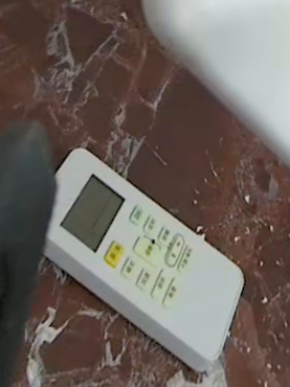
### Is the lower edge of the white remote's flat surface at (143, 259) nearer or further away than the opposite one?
nearer

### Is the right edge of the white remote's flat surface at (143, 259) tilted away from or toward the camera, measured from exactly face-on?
away from the camera

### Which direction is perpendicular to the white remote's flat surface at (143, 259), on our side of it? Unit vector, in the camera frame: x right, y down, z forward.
(0.42, -0.48, -0.77)

